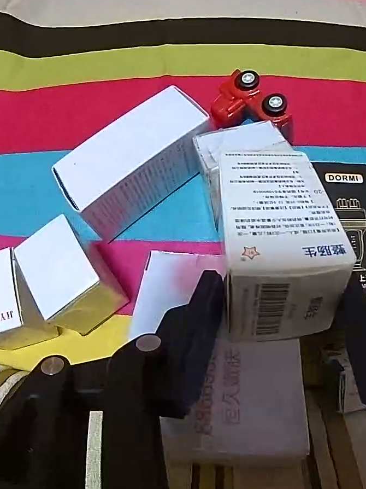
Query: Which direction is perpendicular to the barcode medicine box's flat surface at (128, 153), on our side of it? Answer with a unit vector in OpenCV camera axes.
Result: (-0.14, -0.32, -0.94)
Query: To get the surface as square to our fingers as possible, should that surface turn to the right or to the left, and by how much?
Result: turn it left by 8 degrees
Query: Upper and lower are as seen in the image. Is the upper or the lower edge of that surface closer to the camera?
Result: lower
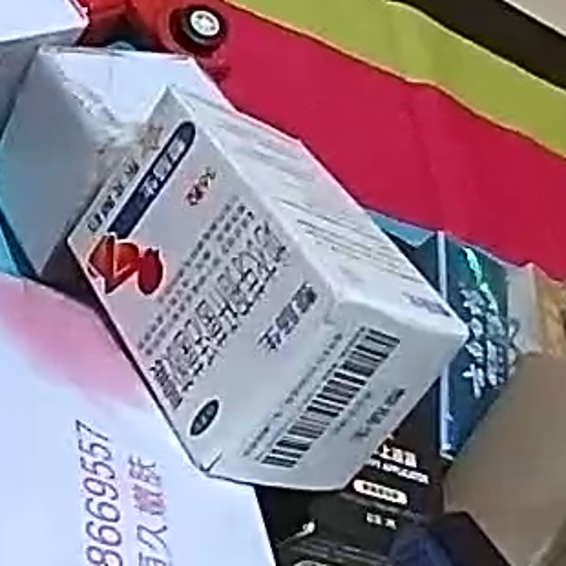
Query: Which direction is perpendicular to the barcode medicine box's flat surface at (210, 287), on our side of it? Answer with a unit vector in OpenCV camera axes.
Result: (-0.60, -0.17, -0.78)
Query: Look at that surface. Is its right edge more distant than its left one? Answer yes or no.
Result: no
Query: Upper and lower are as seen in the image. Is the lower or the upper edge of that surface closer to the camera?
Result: lower
